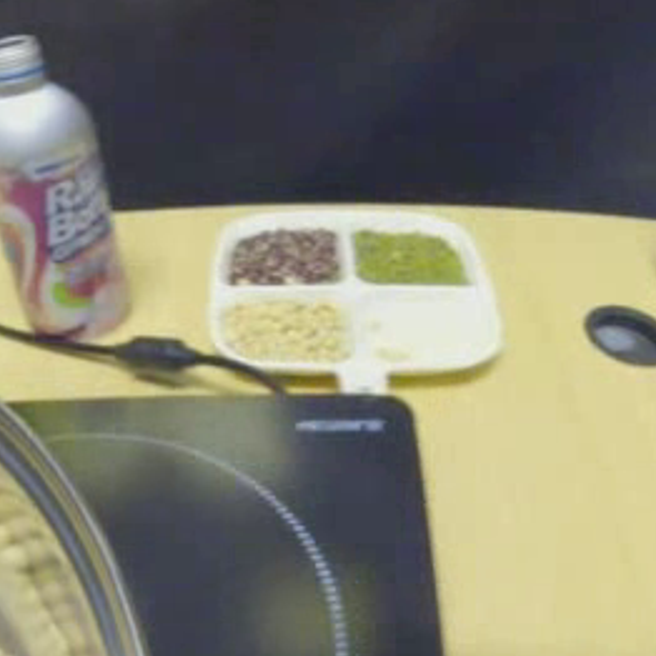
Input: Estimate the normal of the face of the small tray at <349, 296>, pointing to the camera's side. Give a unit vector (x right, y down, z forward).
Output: (-0.03, -0.77, -0.64)
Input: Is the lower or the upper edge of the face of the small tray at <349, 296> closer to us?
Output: the lower edge
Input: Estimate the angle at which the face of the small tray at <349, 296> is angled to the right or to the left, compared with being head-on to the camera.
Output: to the left by 1°
